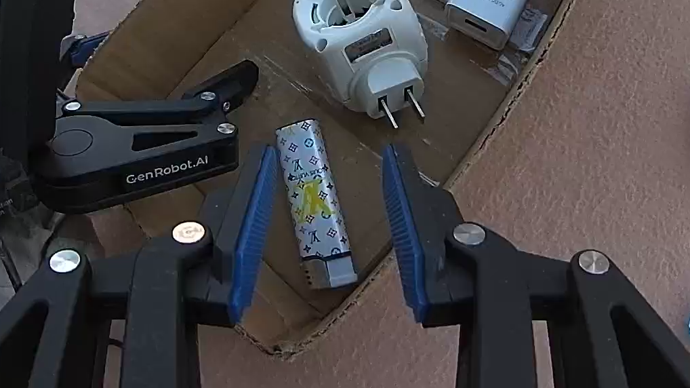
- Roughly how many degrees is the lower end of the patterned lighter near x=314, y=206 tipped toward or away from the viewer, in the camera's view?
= Toward by 7°.
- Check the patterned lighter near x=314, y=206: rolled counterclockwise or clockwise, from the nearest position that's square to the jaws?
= CCW.
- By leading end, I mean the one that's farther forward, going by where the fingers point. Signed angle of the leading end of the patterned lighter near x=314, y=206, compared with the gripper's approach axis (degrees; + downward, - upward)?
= -47
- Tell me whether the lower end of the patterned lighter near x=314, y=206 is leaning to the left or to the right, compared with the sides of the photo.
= Right.
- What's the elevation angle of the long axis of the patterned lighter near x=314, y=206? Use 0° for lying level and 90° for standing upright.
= 1°.
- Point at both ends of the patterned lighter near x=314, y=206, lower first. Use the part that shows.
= x=332, y=290 and x=297, y=121
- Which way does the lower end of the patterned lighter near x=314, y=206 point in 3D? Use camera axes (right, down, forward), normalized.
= (0.22, 0.97, -0.13)
